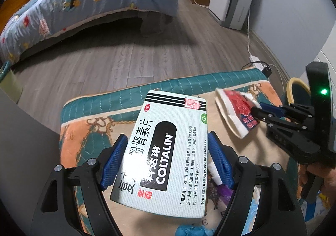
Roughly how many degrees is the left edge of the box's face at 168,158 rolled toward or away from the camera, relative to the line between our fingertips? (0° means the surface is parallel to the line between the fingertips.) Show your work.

Normal (right, down, forward): [0.06, -0.65, -0.75]
Line between the fingertips: [1.00, 0.00, 0.01]
Result: toward by 3°

